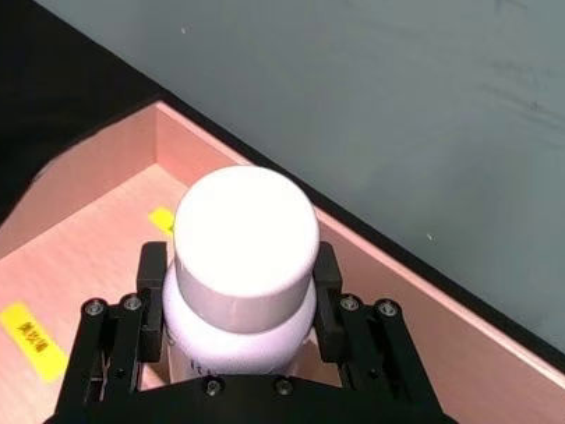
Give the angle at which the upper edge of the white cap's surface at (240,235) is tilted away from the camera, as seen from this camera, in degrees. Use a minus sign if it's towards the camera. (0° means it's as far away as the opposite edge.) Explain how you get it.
Normal (right, down, forward): x=0.09, y=-0.54, z=-0.83
Result: 31

